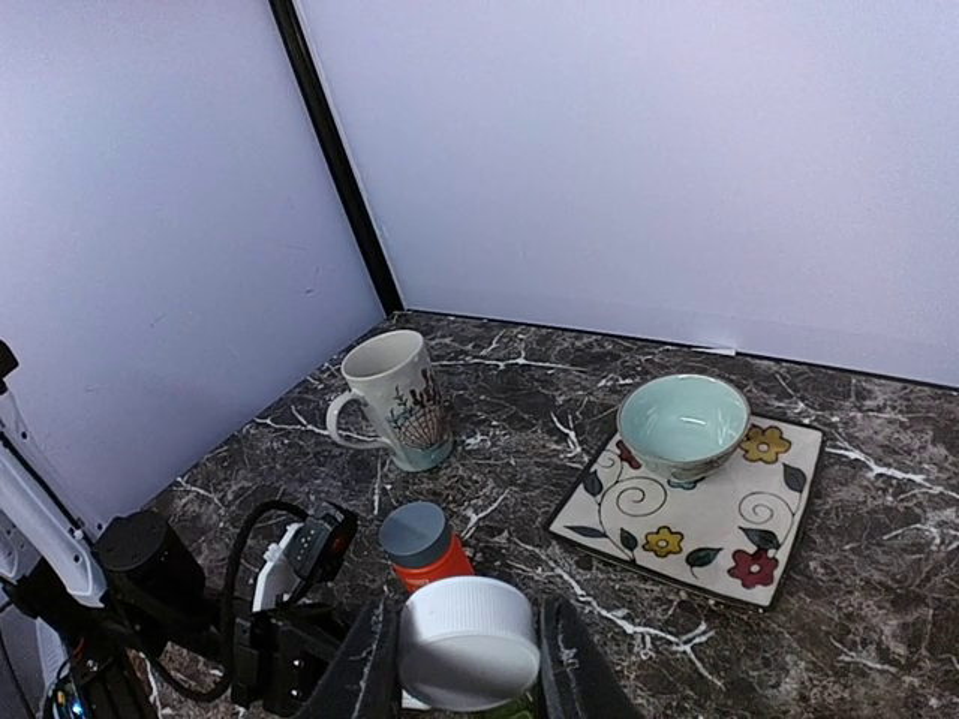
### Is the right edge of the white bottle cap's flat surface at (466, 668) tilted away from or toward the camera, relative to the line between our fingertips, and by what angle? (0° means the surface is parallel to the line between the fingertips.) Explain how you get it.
Normal (right, down, forward): [0.10, 0.26, -0.96]
Line between the fingertips: [1.00, -0.01, 0.02]
Result: away by 5 degrees

